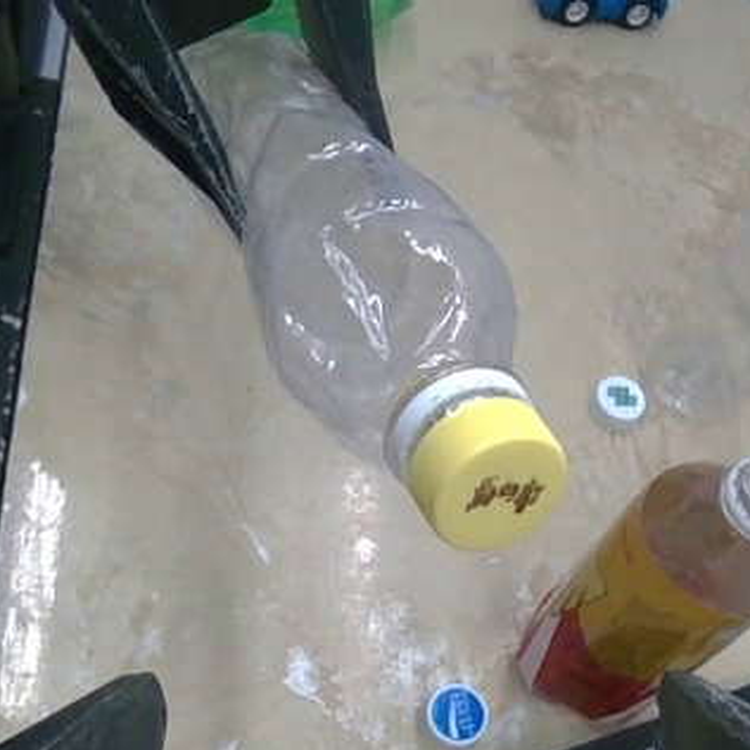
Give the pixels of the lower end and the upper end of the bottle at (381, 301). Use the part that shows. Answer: (519, 538) and (221, 26)
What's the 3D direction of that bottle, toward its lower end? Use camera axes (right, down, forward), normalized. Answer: x=0.36, y=0.66, z=-0.66
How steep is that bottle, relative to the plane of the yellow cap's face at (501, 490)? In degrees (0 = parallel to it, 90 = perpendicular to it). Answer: 76 degrees.
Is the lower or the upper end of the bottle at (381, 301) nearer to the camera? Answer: Lower.
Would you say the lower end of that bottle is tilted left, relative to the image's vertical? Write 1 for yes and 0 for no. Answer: 0
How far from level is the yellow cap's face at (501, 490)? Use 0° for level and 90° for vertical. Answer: 63 degrees.
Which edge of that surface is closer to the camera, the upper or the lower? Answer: Upper.
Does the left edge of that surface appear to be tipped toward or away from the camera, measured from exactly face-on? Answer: Toward.
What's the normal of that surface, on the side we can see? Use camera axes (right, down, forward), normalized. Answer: x=0.32, y=0.48, z=-0.82
